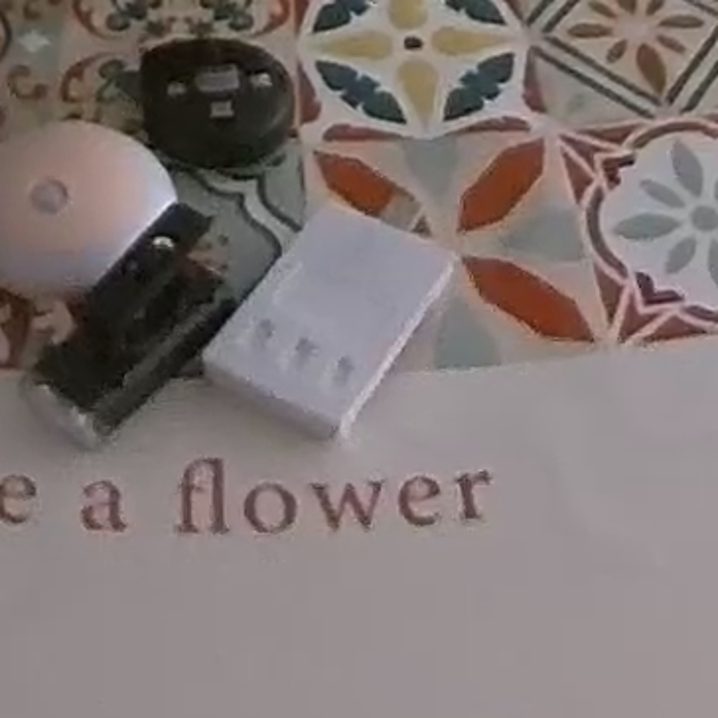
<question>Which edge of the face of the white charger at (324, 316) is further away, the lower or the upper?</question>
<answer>Upper</answer>
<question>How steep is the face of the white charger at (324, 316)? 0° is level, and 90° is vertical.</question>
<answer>2 deg</answer>
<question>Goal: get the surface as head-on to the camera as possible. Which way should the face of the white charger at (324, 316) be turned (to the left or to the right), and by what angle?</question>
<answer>0 deg</answer>
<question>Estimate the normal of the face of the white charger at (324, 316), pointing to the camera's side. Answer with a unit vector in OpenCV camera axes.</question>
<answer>[0.01, -0.45, -0.89]</answer>
